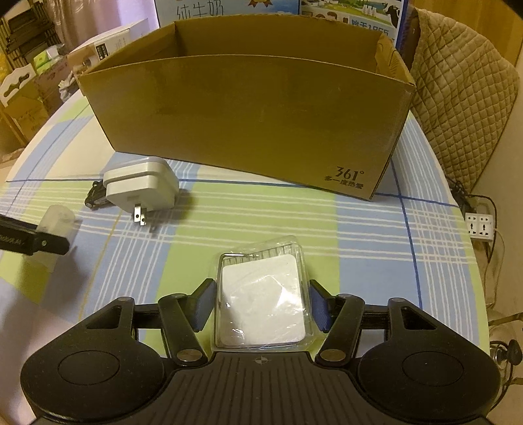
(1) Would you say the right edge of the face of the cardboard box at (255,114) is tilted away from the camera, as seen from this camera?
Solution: No
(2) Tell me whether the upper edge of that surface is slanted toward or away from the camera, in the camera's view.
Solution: Toward
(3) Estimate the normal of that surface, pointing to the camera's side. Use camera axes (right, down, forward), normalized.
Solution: [-0.30, 0.80, -0.52]
